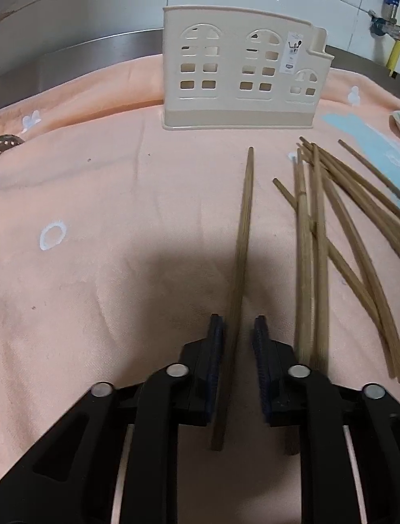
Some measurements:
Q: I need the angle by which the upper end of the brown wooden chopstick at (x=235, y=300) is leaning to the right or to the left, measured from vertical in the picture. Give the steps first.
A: Ends: upper (x=253, y=147); lower (x=217, y=450)
Result: Right by 7°
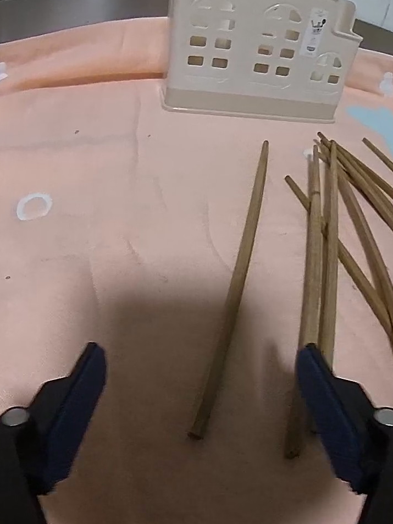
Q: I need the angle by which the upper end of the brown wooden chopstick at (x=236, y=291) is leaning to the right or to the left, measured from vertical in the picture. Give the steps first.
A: Ends: upper (x=268, y=141); lower (x=198, y=439)
Result: Right by 13°
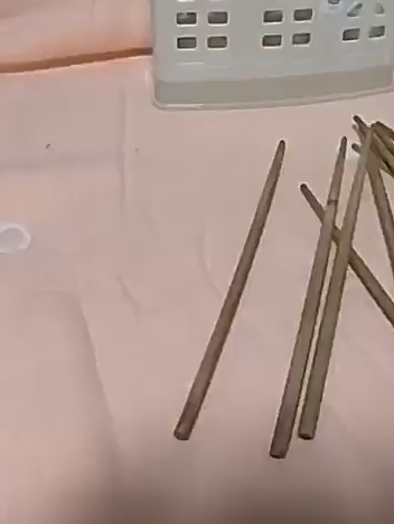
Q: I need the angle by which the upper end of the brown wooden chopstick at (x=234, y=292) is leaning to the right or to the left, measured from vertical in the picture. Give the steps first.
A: Ends: upper (x=286, y=141); lower (x=181, y=440)
Result: Right by 19°
